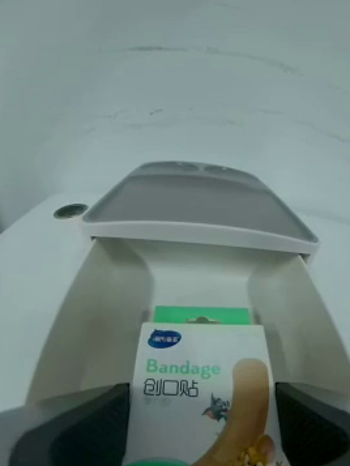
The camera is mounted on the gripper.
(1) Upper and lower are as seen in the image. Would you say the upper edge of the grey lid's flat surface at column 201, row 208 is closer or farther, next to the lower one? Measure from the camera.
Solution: farther
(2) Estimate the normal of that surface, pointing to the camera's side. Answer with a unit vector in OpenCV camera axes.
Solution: [0.04, -0.87, -0.49]
